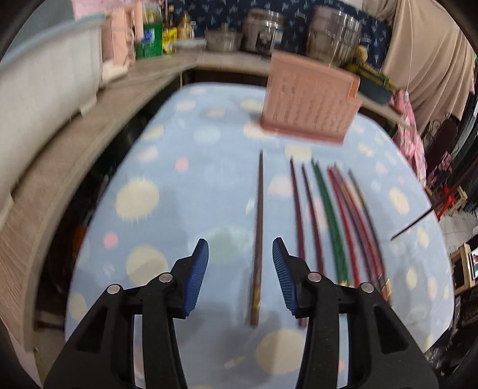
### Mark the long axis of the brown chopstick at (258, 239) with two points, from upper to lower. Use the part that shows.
(260, 150) and (253, 326)

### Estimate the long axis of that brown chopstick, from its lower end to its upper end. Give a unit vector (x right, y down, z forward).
(0.09, -0.79, 0.60)

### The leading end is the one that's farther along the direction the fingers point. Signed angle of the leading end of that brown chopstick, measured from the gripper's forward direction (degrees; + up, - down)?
37

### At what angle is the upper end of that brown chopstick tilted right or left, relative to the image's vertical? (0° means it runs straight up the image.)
2 degrees right.

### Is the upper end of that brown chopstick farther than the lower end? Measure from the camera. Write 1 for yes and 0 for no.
1

